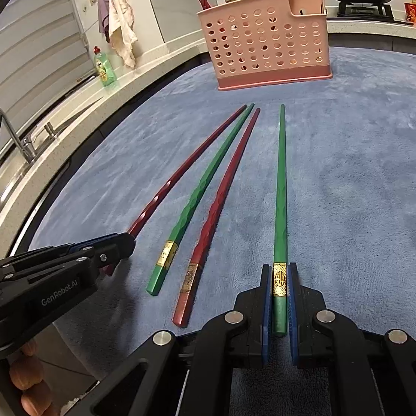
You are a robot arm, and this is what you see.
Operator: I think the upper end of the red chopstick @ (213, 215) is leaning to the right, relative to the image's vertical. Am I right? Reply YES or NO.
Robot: YES
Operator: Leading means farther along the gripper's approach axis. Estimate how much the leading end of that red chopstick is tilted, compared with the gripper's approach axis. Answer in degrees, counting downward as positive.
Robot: -37
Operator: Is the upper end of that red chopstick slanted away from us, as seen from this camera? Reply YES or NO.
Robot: YES
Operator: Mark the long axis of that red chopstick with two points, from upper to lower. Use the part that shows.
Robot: (259, 108) and (178, 326)
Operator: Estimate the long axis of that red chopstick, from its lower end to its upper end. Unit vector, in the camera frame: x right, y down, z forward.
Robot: [0.32, -0.76, 0.56]
